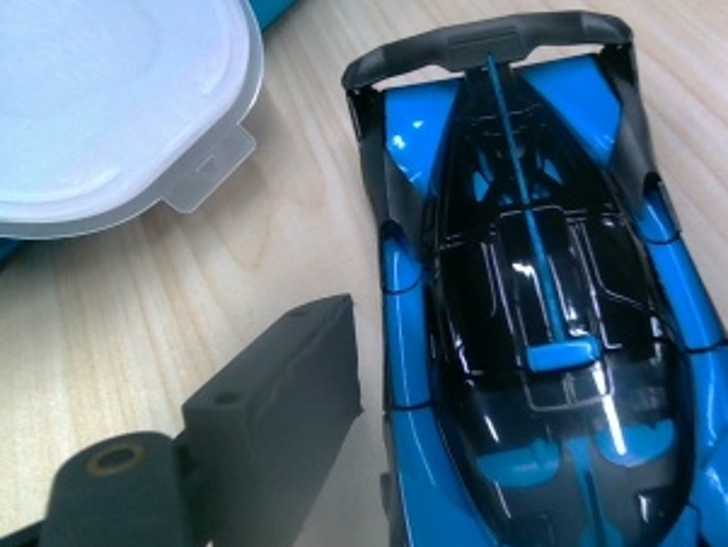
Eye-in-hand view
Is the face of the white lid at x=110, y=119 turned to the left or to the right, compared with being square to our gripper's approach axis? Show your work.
Normal (right, down, forward): [0.21, -0.26, -0.94]
Fingers: [0.25, -0.28, 0.93]
Result: To the right
